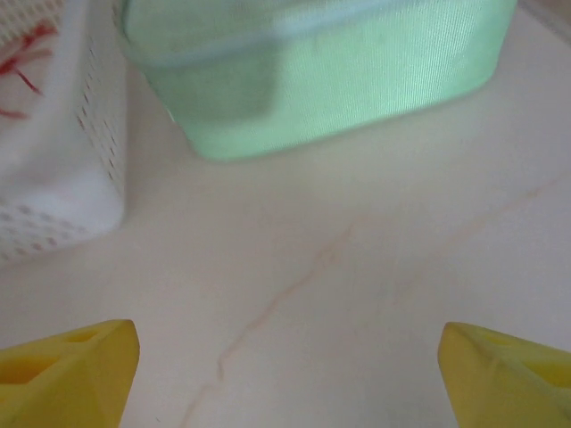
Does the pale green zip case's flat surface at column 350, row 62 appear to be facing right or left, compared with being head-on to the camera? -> Right
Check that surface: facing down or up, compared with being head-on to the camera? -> Down
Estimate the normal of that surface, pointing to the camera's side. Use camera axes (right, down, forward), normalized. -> x=0.19, y=0.84, z=-0.51
